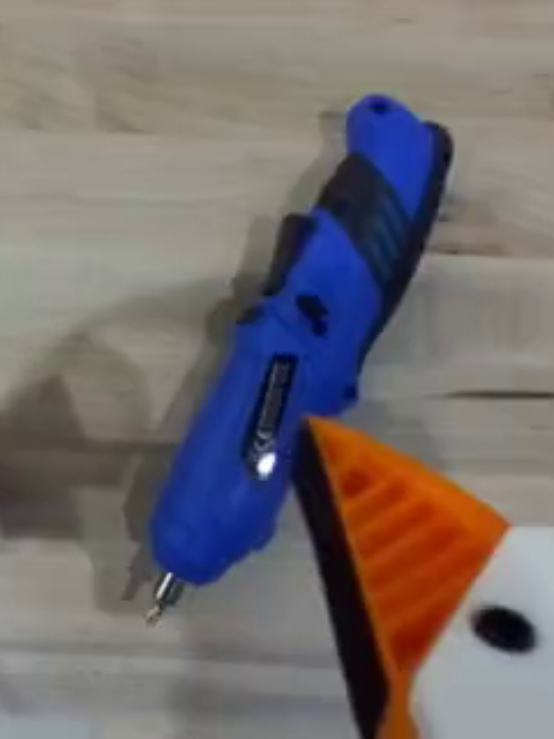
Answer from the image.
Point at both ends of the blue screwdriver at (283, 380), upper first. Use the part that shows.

(429, 114) and (149, 622)

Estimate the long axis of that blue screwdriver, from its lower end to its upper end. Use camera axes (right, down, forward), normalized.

(0.46, -0.87, 0.15)

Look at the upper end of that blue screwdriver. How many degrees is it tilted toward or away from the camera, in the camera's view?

Away by 9 degrees

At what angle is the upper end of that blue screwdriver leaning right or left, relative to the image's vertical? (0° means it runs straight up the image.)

Right by 29 degrees

